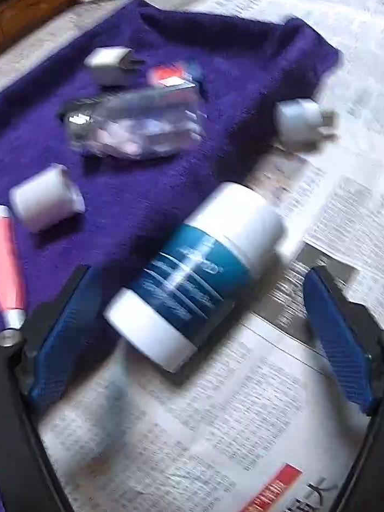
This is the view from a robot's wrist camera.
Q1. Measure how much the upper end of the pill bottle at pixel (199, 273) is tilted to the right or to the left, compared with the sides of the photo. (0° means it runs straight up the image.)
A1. To the right by 40 deg.

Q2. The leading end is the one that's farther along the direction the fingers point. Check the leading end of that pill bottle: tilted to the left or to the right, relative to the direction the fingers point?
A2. To the right.

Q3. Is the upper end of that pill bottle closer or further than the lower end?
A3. Further.

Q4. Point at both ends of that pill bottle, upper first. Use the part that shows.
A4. (261, 196) and (135, 347)

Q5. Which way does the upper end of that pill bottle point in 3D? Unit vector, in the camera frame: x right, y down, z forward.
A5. (0.63, -0.75, 0.20)

